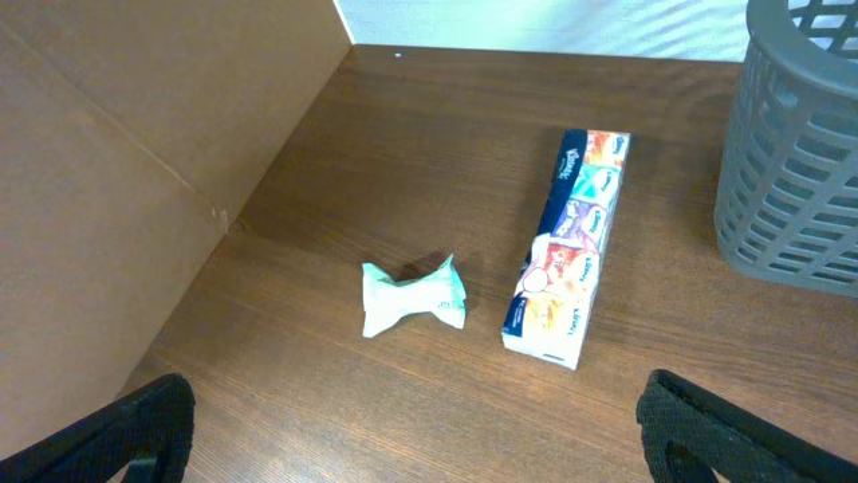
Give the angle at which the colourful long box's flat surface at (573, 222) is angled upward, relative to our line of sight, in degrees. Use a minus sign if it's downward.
32
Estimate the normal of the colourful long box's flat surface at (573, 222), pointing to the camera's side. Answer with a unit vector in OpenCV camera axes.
[-0.24, -0.49, -0.84]
